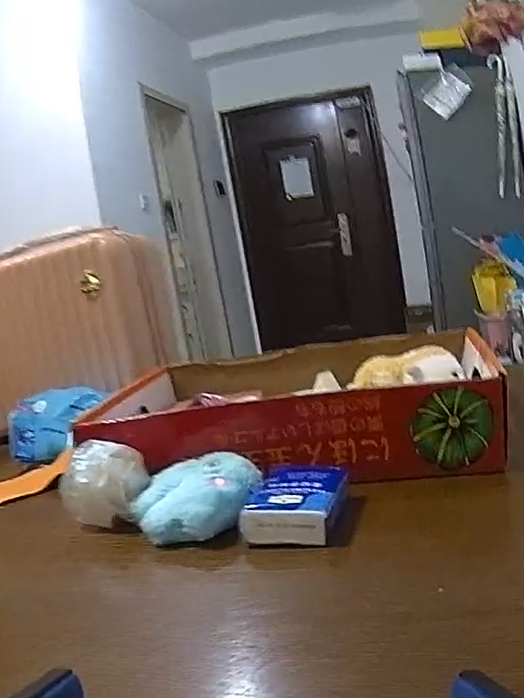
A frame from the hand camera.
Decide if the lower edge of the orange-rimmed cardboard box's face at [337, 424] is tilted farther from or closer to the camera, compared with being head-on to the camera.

farther

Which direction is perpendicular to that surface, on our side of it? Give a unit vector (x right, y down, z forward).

[-0.18, 0.22, -0.96]

